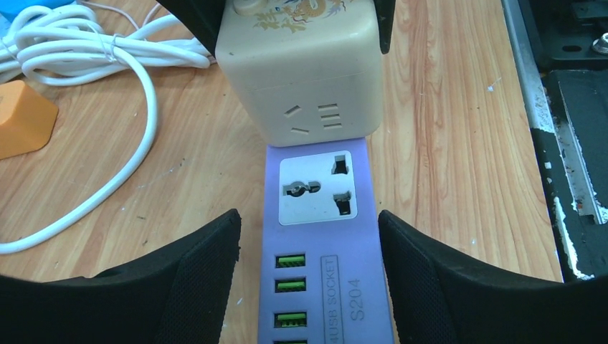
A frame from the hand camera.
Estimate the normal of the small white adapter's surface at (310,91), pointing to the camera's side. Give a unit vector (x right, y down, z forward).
[0.00, 0.87, -0.49]

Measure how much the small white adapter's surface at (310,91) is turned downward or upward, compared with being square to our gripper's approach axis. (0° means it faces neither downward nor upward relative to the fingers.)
11° down.

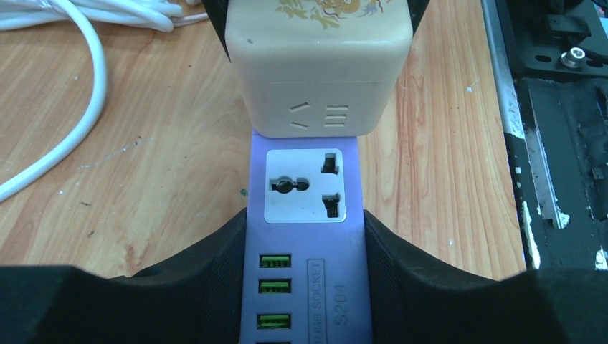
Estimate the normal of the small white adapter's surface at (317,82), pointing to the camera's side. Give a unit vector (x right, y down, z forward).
[0.01, 0.92, -0.39]

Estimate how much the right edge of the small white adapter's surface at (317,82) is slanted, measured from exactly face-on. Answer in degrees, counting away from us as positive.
3

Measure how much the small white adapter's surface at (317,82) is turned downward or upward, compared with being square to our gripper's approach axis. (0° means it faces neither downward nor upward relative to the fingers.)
17° down.

